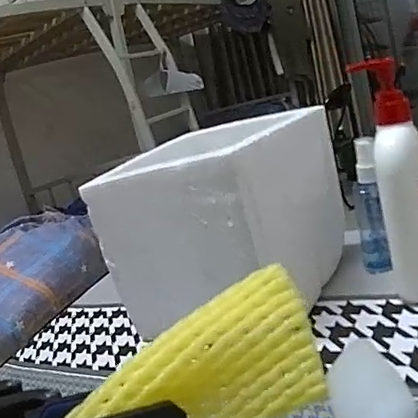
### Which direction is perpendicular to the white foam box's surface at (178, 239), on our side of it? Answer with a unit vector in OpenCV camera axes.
x=-0.53, y=0.37, z=-0.76

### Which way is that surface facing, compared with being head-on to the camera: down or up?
down

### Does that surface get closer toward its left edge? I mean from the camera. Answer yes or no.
no

